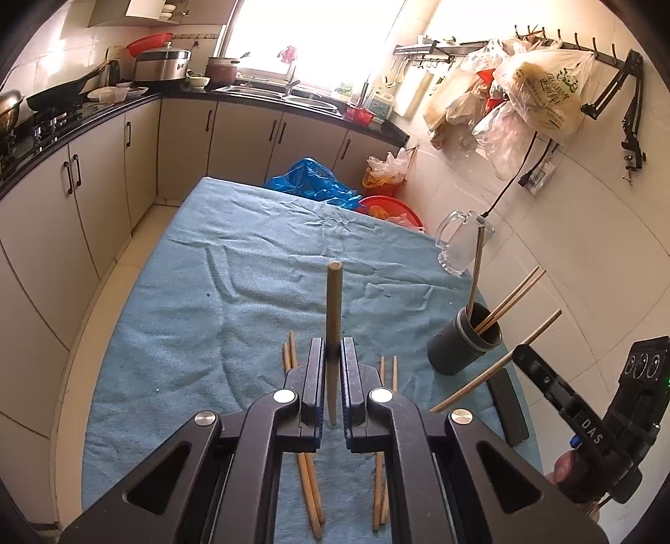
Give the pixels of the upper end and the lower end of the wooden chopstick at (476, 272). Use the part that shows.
(481, 224) and (466, 320)
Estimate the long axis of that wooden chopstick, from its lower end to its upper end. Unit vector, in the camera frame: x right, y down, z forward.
[0.00, -0.96, -0.29]
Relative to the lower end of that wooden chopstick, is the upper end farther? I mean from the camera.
No
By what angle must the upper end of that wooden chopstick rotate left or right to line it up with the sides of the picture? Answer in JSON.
{"turn": "left", "degrees": 9}
